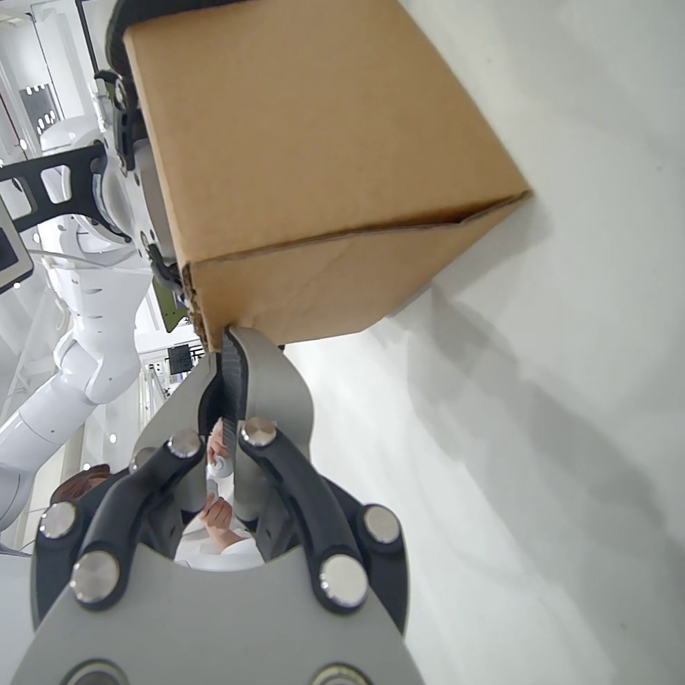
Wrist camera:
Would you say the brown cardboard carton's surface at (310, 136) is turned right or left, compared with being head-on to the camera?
right

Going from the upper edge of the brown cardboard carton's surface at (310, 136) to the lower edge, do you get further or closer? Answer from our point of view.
closer

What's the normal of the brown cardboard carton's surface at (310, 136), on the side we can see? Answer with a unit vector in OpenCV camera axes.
x=0.26, y=-0.22, z=-0.94

